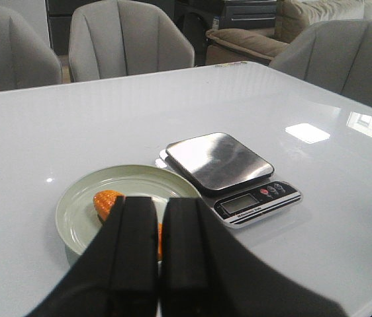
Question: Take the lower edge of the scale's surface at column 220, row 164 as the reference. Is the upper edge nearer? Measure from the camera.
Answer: No.

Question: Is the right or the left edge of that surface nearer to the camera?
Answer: Left.

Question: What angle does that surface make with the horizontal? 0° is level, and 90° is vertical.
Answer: 1°.

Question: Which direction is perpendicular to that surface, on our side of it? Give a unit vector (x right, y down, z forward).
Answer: x=0.11, y=-0.83, z=-0.55

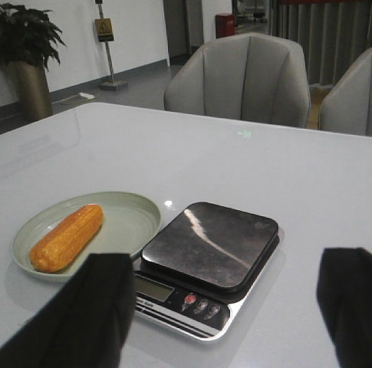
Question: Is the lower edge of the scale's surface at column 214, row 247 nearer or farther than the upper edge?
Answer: Nearer.

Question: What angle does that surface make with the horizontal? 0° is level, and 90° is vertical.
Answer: 1°.

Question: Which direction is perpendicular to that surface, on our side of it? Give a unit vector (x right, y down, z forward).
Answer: x=-0.09, y=-0.88, z=-0.47

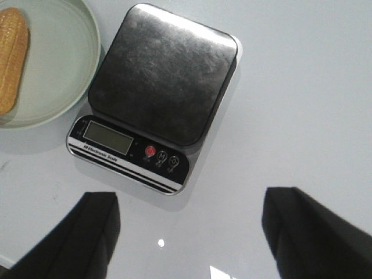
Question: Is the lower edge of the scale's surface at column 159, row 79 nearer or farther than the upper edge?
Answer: Nearer.

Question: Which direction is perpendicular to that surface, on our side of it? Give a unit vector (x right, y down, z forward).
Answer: x=-0.01, y=-0.14, z=-0.99

